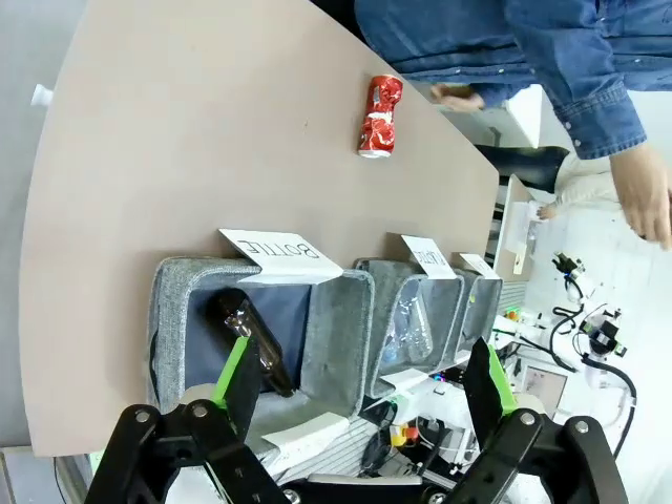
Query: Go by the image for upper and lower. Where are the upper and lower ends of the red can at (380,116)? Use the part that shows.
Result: (385,74) and (374,158)
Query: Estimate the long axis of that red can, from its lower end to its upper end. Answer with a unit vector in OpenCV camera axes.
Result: x=0.14, y=-0.99, z=-0.05
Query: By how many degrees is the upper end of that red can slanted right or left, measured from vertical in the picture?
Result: right by 8°
